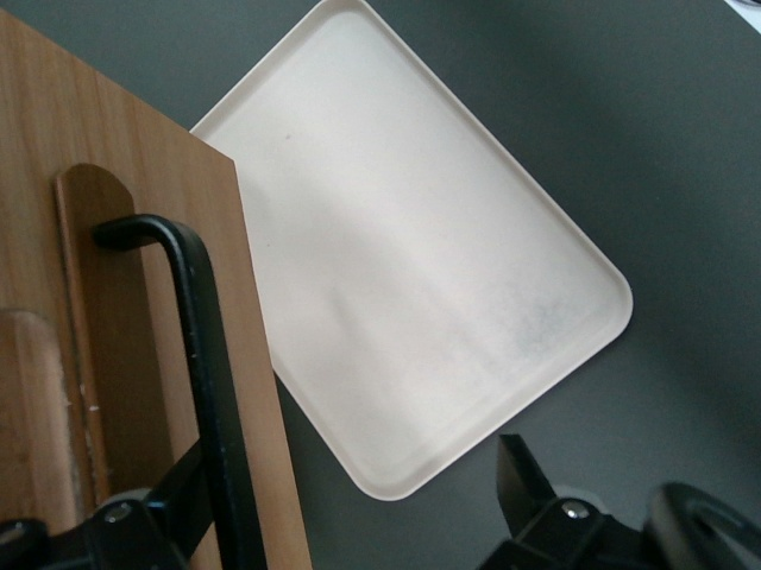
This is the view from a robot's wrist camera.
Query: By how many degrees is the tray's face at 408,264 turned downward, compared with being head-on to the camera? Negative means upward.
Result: -6
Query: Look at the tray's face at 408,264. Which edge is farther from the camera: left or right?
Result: Left.
